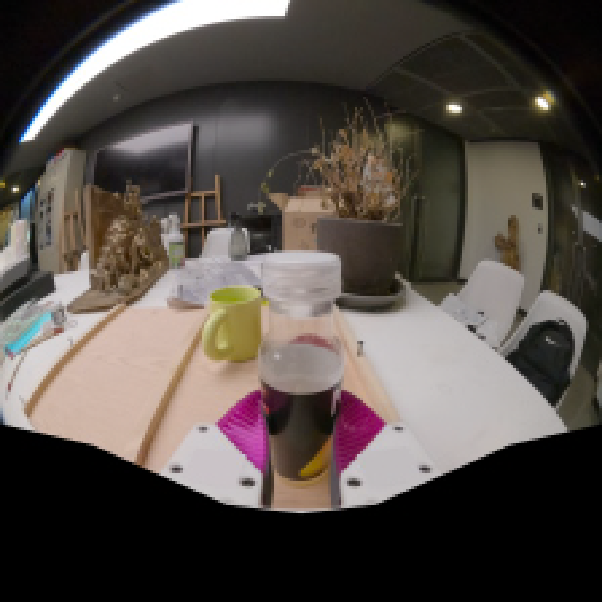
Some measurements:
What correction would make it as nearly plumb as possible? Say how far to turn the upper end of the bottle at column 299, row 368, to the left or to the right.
Turn it 1 degree to the right.
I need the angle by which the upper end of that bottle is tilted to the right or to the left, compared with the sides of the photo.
0 degrees.
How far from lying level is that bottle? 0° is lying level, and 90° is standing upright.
81 degrees.
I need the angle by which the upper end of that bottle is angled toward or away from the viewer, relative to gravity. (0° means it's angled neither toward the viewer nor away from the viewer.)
9 degrees away from the viewer.
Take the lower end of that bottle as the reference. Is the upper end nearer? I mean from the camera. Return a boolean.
True
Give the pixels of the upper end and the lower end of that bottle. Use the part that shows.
column 300, row 251 and column 299, row 482
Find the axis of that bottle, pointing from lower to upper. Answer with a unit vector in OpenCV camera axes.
(0.01, -0.97, -0.23)
